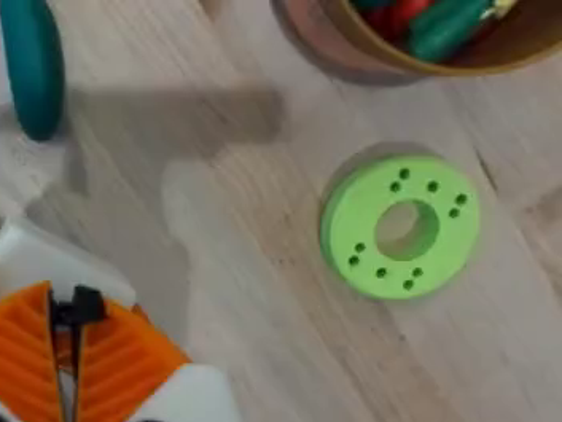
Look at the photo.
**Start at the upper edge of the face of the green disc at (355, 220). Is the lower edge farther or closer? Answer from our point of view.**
farther

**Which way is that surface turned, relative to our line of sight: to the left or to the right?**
right

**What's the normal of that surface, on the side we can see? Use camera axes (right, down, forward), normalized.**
[0.30, 0.16, -0.94]

